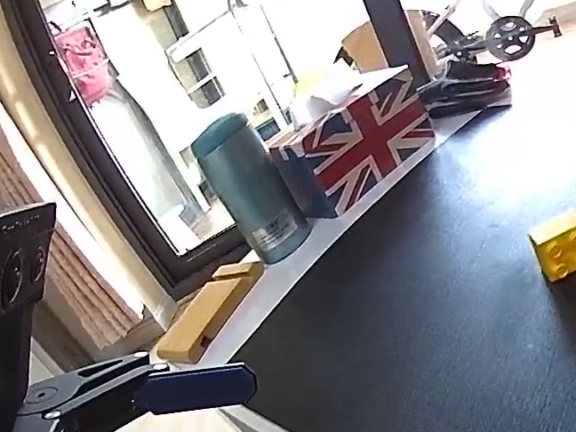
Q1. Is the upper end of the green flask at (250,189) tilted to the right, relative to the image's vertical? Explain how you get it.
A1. Ends: upper (213,122); lower (291,254)
Result: No.

